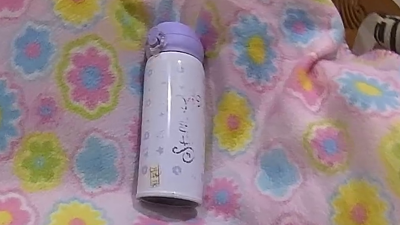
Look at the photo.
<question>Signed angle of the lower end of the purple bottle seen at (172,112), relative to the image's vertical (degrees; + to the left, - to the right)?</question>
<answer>4</answer>
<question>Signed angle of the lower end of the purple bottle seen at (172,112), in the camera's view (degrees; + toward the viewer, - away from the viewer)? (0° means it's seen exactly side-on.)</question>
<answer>25</answer>
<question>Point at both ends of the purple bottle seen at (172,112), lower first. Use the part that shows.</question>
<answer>(164,203) and (175,22)</answer>
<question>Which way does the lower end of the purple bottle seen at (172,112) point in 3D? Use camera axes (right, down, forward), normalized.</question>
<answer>(-0.06, 0.91, -0.41)</answer>
